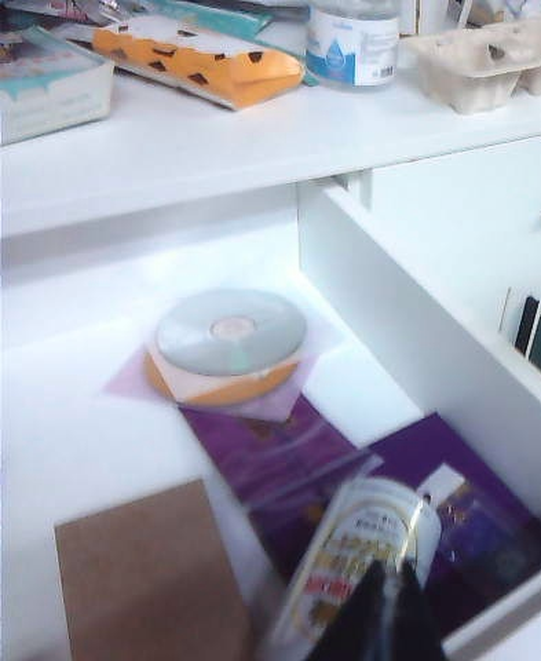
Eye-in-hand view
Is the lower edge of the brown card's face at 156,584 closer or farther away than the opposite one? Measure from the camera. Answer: closer
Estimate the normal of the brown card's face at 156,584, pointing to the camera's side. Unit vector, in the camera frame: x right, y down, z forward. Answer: (-0.05, -0.76, -0.65)
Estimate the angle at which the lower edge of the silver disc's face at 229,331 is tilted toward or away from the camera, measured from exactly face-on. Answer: 50° toward
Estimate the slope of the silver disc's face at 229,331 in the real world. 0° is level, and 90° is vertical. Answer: 5°
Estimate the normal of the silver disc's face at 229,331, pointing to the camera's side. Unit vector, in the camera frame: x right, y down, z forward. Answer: (-0.05, -0.76, -0.65)
